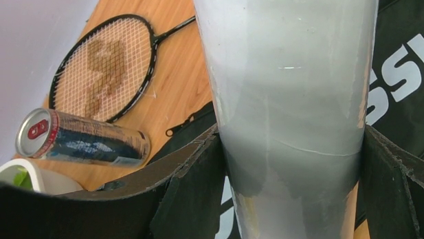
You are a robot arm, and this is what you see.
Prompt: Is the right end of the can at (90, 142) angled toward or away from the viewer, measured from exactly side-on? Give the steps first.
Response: Ends: right (149, 153); left (19, 129)
Axis, left to right (right, down, forward): x=0.61, y=0.25, z=0.75
Result: Away from the viewer.

